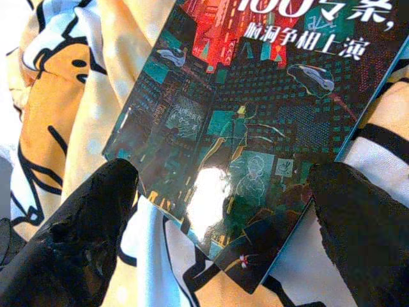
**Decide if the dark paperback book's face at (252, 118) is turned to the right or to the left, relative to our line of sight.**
left

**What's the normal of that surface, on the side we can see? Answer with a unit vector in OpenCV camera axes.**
(-0.58, -0.18, -0.80)

